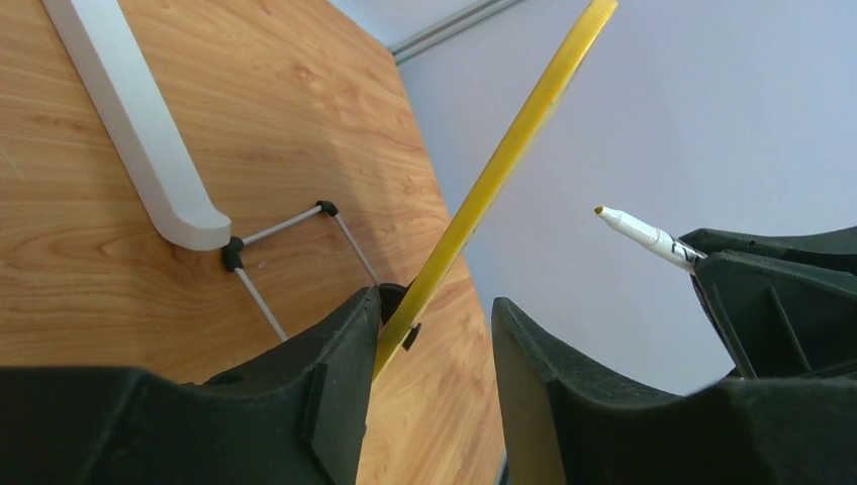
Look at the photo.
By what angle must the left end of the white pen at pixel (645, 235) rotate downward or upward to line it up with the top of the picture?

Turn it 29 degrees downward.

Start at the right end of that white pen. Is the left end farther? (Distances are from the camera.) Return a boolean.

False

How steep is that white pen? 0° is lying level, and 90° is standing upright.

34 degrees.

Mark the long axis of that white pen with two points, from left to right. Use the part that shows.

(596, 207) and (699, 264)

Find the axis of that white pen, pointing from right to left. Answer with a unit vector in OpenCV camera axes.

[-0.88, -0.40, -0.26]

